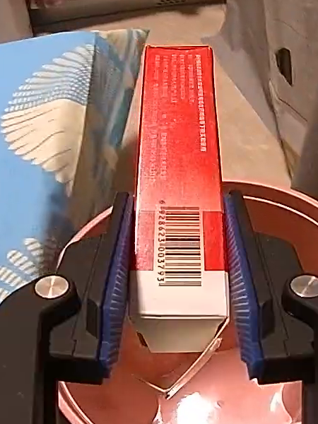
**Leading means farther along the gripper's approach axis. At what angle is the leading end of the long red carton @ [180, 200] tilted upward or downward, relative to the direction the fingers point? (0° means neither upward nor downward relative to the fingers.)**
35 degrees up

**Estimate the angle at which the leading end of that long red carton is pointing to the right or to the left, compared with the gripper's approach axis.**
2 degrees left

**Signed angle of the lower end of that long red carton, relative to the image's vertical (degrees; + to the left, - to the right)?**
-2

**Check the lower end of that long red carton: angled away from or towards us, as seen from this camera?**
towards

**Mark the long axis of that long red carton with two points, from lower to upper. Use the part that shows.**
[185, 353] and [175, 46]

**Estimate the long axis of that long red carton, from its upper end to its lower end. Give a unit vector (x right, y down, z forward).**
(0.00, 0.90, -0.44)

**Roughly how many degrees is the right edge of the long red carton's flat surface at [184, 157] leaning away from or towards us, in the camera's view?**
0 degrees

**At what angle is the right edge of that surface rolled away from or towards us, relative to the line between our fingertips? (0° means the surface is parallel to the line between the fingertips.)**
1 degree towards

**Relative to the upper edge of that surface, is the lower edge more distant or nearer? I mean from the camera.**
nearer

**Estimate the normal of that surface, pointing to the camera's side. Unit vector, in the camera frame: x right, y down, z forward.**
(-0.04, -0.46, -0.88)

